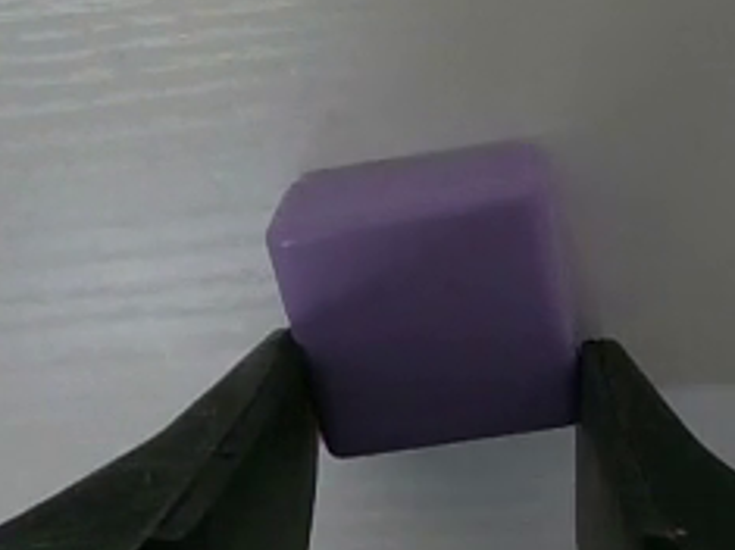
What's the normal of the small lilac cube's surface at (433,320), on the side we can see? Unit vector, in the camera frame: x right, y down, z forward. (-0.11, 0.44, -0.89)
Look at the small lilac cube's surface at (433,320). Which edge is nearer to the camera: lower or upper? the upper edge
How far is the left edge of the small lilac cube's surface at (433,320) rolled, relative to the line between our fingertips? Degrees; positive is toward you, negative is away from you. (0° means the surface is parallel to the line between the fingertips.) -1
